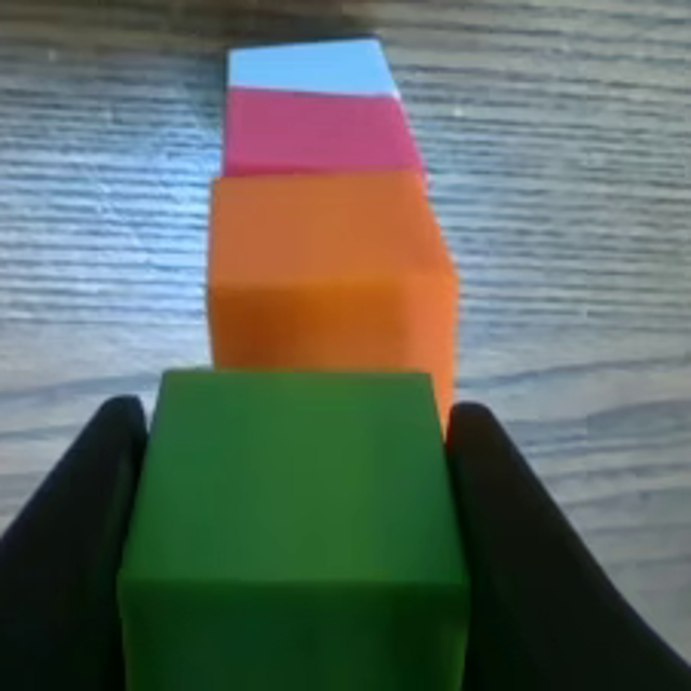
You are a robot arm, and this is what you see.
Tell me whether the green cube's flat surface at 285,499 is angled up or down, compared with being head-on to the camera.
up
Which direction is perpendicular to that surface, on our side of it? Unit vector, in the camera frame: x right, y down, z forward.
(0.02, -0.74, -0.67)
